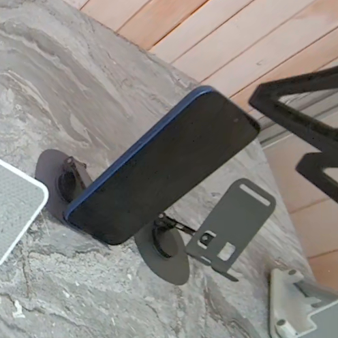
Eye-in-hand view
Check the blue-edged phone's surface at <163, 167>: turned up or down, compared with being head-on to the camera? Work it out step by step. Normal (right, down, forward): (0.41, 0.63, -0.66)
Result: down
